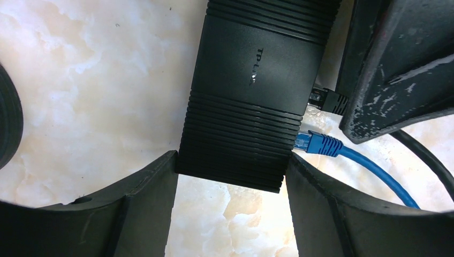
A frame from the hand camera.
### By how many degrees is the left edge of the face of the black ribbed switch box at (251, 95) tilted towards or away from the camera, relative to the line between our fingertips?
2 degrees towards the camera

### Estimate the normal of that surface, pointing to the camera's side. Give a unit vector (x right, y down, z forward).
(0.03, 0.26, -0.96)

